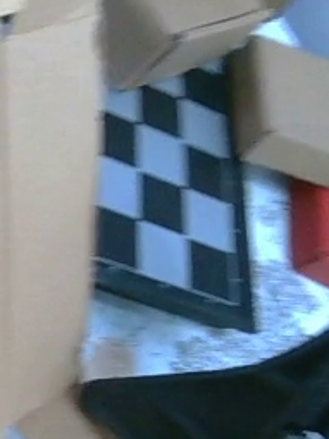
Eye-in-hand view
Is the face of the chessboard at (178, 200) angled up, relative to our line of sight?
yes
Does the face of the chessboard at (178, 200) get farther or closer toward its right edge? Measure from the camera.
farther
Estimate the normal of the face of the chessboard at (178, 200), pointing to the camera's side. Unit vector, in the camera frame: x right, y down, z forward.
x=0.65, y=-0.42, z=-0.63
